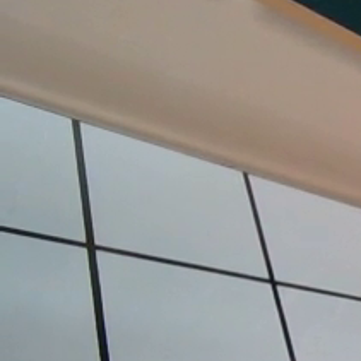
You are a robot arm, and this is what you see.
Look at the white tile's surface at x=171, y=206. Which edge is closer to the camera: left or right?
The left edge.
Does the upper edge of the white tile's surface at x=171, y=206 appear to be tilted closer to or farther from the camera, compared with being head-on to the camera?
Farther from the camera.
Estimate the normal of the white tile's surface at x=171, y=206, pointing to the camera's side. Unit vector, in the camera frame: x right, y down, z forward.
[0.37, -0.70, -0.61]
